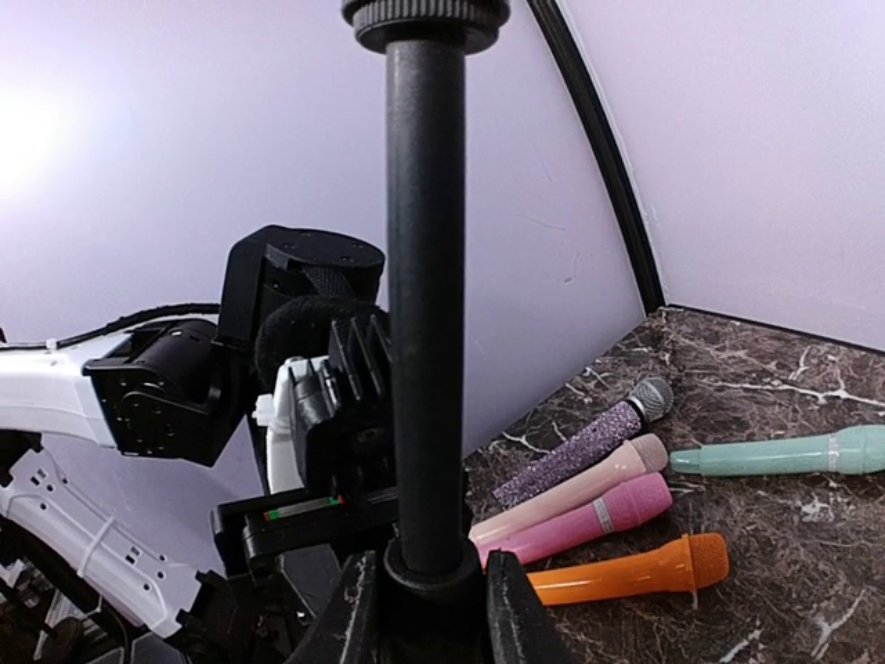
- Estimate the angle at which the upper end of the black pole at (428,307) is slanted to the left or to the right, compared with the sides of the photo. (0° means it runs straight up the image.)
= left by 1 deg
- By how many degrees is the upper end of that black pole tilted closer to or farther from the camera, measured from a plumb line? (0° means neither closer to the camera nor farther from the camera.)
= farther by 5 deg
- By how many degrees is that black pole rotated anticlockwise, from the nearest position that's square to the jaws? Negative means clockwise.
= 1
